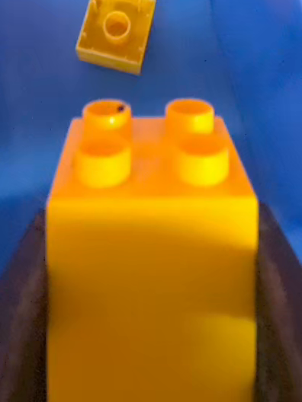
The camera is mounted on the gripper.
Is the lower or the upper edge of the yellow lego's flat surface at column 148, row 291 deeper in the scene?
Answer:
Lower
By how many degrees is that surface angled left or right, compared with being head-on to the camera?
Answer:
Right by 4 deg
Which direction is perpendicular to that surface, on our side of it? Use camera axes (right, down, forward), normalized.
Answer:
(0.06, 0.49, -0.87)
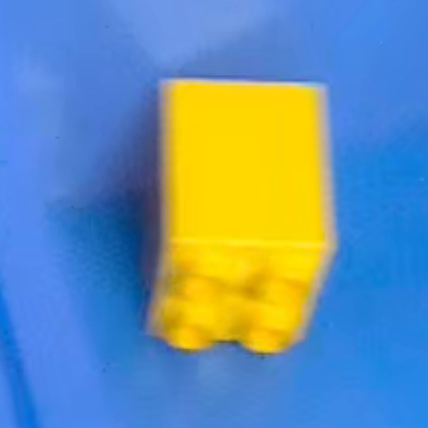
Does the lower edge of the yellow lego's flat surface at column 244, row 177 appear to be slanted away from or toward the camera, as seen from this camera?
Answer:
Toward
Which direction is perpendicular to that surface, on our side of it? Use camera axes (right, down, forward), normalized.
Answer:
(0.16, -0.59, -0.79)
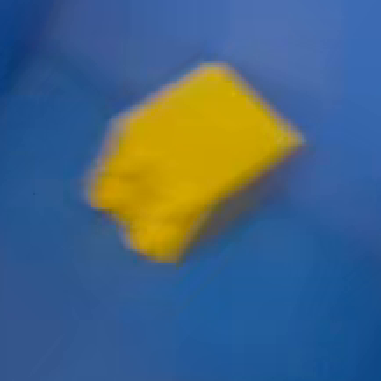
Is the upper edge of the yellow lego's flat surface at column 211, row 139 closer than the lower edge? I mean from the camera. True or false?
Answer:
False
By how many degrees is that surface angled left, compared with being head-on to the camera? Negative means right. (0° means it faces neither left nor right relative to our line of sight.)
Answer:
-22
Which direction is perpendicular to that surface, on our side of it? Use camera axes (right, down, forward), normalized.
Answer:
(0.32, -0.45, -0.83)
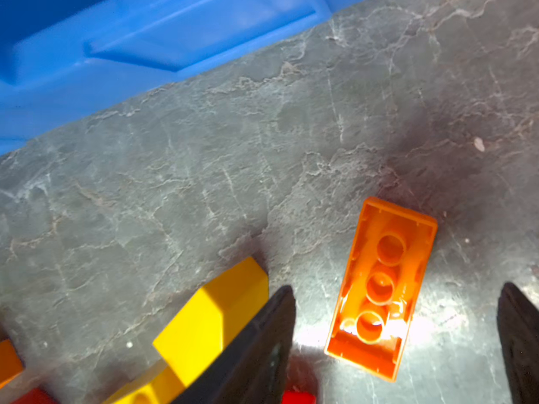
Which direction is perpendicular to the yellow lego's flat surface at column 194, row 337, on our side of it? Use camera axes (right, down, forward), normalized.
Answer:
(-0.50, 0.18, -0.85)
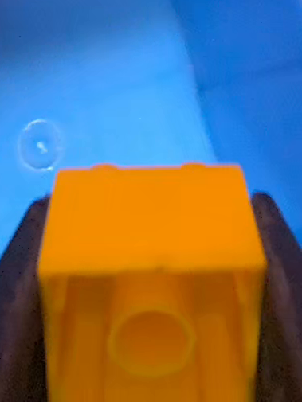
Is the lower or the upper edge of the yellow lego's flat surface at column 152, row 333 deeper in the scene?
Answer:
Lower
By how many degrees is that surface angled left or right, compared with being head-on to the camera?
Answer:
Right by 5 deg
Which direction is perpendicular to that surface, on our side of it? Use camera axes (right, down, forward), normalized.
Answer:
(0.07, 0.37, -0.93)
